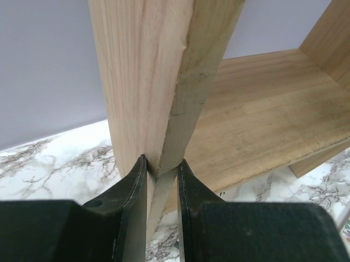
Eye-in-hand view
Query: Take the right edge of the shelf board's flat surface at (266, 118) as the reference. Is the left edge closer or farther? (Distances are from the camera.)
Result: Closer
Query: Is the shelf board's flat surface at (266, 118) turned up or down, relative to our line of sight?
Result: Up
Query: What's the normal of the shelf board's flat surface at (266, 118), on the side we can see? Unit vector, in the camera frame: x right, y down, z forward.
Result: (0.12, -0.60, -0.79)
